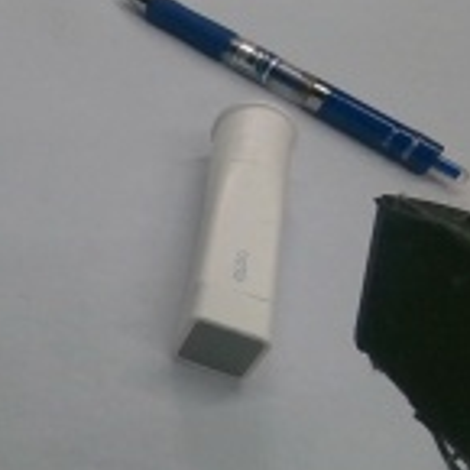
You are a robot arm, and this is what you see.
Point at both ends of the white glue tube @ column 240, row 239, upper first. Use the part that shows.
column 259, row 104 and column 221, row 372
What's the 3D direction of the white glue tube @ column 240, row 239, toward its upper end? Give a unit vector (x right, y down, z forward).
[0.10, -0.70, 0.71]
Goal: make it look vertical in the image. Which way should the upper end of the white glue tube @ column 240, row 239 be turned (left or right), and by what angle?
turn it 8° left
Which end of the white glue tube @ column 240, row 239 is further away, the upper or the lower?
upper
